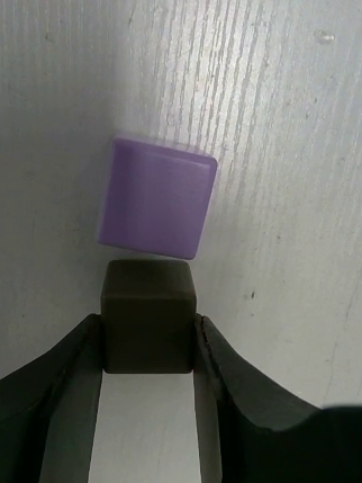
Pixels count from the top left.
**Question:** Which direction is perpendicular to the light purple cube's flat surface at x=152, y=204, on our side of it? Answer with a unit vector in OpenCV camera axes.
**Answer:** x=0.14, y=0.27, z=-0.95

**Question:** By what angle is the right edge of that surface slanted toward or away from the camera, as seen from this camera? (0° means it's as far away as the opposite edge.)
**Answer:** 5 degrees away.

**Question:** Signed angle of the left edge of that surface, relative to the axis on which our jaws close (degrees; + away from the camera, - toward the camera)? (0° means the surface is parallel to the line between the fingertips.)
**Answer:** -7

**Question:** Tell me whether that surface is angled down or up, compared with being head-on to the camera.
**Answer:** Down.

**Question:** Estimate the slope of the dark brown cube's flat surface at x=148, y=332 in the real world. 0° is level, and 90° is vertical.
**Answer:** 1 degree.

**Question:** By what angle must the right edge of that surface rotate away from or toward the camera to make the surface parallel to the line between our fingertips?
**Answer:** Turn it 4 degrees toward the camera.

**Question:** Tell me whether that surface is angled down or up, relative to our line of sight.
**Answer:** Down.

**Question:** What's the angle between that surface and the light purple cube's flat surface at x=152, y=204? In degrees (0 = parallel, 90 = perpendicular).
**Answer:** 3 degrees.

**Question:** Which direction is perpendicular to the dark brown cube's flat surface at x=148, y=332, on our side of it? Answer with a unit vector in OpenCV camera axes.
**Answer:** x=0.10, y=0.30, z=-0.95

